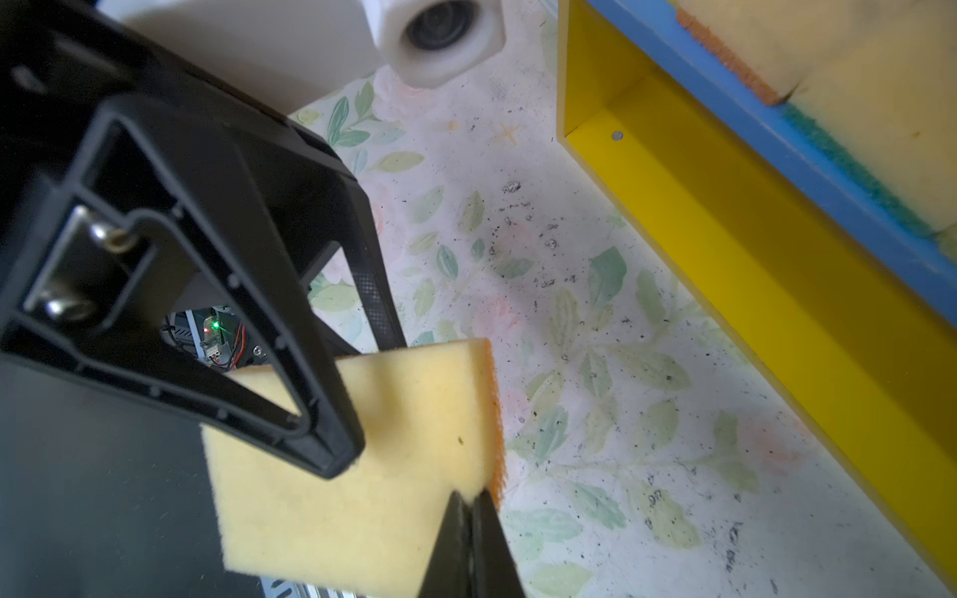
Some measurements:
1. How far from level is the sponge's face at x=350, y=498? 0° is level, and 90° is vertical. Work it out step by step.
Normal (right, down, forward): (-0.27, -0.02, -0.96)
Up: (-0.21, -0.28, -0.94)
Result: 15 deg
